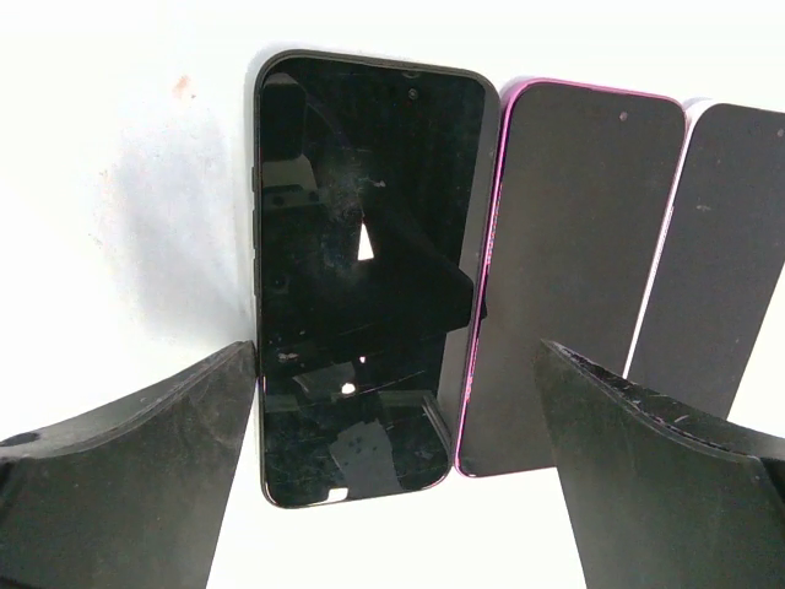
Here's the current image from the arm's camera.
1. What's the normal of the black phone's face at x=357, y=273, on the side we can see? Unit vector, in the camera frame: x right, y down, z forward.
(0.27, 0.30, -0.91)
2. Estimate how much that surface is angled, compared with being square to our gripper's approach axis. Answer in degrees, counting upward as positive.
32
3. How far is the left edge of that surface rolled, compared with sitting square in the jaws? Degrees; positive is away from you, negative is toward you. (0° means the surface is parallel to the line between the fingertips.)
-17
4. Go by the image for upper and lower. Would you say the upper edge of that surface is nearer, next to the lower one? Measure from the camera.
Yes
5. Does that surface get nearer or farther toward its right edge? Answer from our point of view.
Farther
